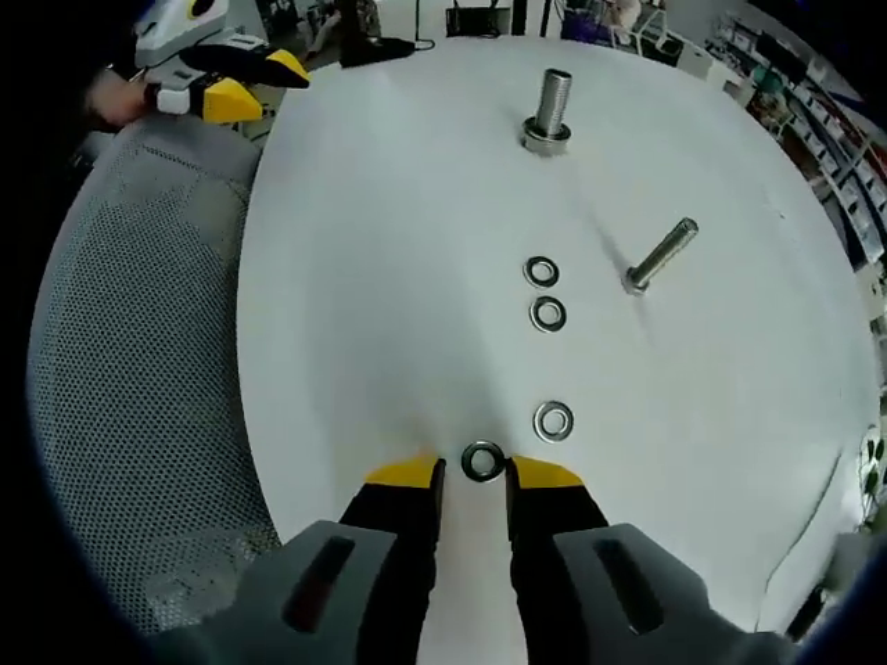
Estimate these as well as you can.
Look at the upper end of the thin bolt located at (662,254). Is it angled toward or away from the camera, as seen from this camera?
Toward the camera

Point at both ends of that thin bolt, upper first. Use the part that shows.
(694,221) and (629,286)

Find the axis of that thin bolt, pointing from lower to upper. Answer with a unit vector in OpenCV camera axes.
[-0.07, -0.30, -0.95]

